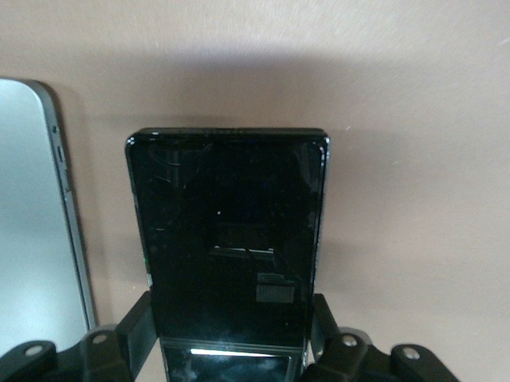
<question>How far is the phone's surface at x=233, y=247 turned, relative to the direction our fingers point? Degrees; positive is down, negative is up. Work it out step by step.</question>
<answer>Normal (right, down, forward): [-0.06, 0.36, -0.93]
Fingers: [0.00, -0.11, 0.99]
Result: 15</answer>
